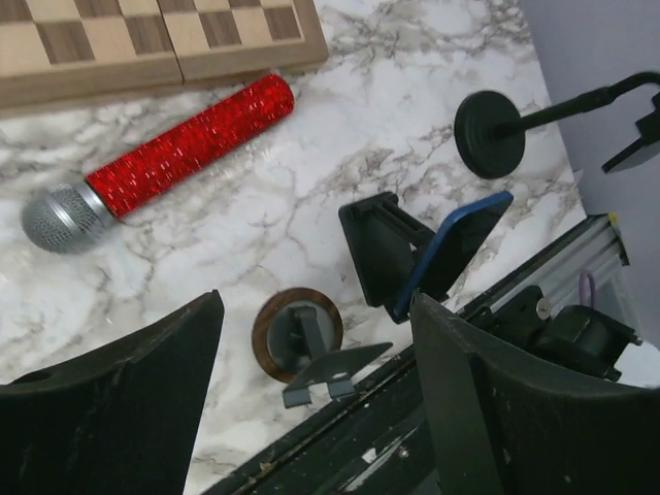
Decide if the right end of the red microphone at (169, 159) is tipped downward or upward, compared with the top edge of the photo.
Up.

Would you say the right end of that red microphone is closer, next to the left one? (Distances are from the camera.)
No.

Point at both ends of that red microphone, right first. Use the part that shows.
(290, 88) and (32, 241)

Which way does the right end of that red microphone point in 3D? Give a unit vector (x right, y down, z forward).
(0.69, -0.59, 0.42)

